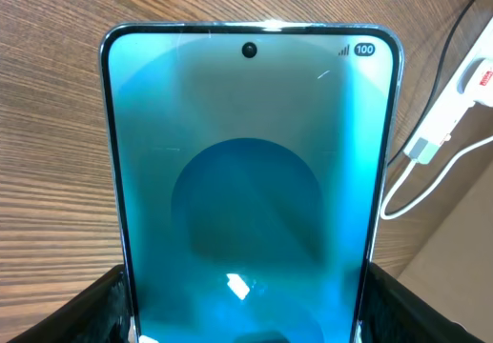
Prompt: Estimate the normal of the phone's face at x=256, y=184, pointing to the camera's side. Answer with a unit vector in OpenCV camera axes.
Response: (0.00, 0.30, -0.95)

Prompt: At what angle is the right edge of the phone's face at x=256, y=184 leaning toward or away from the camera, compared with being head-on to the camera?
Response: away from the camera by 2°

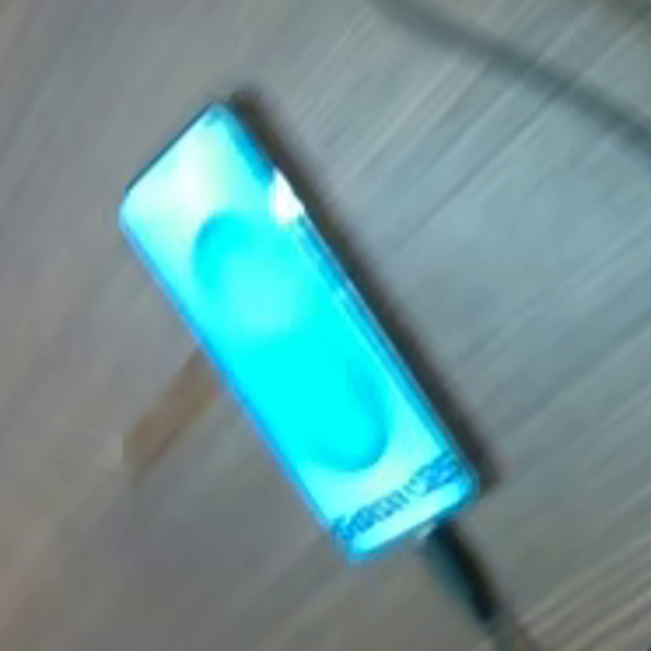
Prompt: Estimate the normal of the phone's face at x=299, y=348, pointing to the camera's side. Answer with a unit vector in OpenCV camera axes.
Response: (-0.68, 0.36, -0.64)

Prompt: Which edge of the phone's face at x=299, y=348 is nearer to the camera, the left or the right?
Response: the right edge

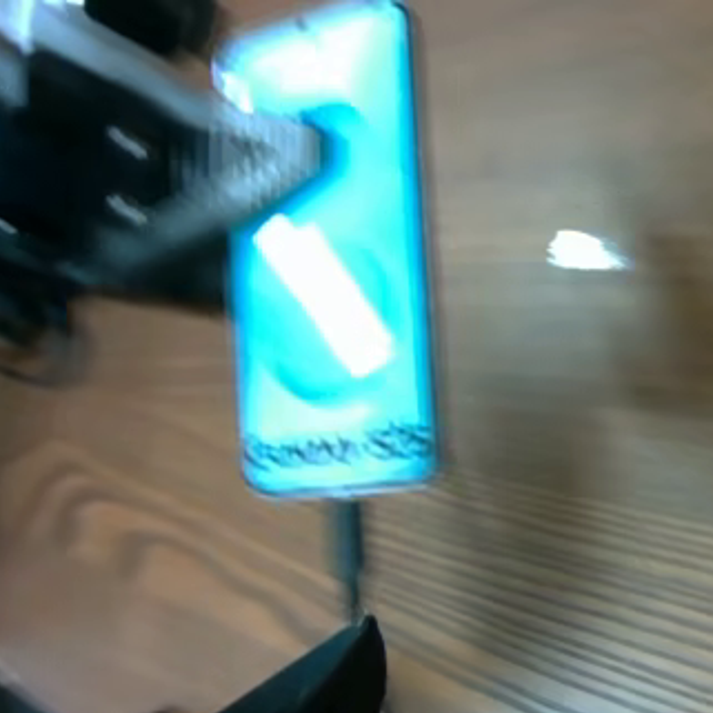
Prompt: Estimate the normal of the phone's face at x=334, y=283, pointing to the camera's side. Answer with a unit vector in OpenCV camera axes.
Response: (-0.65, -0.04, -0.76)

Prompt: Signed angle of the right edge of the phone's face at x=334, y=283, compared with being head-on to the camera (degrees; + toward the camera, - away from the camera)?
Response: 43

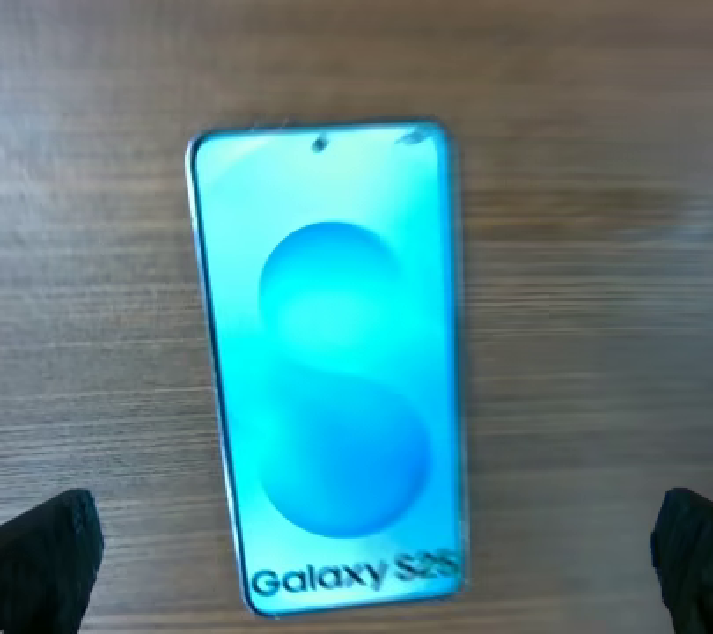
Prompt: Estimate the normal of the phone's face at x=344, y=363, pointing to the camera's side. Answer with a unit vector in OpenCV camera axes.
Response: (0.09, 0.19, -0.98)

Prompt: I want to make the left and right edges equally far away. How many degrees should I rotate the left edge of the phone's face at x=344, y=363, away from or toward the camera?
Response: turn it away from the camera by 4°

